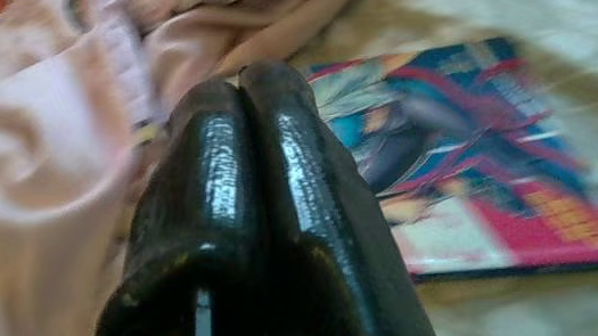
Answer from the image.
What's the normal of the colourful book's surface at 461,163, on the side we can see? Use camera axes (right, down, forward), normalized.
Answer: x=-0.12, y=-0.49, z=-0.86
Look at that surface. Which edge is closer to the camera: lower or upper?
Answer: Lower.
